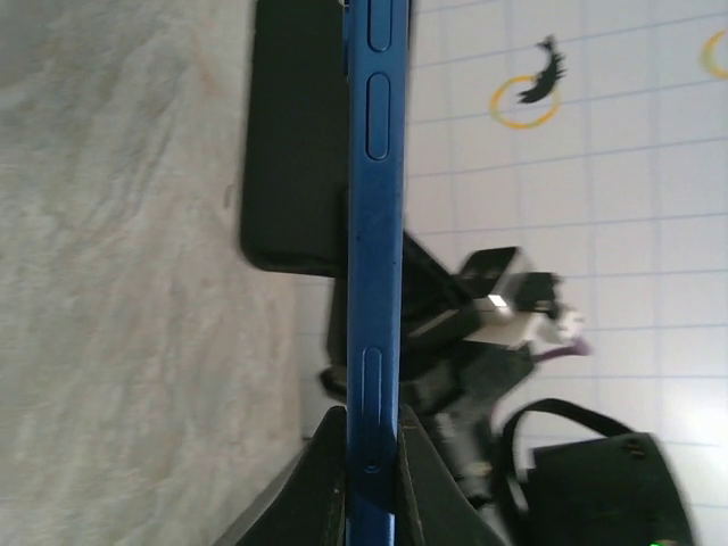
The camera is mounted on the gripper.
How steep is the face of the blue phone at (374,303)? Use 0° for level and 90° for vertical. 72°
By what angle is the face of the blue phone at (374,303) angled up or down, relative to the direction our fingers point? 21° up
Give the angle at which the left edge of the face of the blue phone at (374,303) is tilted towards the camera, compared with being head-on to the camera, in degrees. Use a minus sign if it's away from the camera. 6
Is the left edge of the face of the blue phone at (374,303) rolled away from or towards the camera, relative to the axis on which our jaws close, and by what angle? 5° towards
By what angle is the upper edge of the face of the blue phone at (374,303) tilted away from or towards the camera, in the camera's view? 10° towards
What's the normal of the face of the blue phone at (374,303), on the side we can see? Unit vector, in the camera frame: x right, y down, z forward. x=0.07, y=0.10, z=-0.99
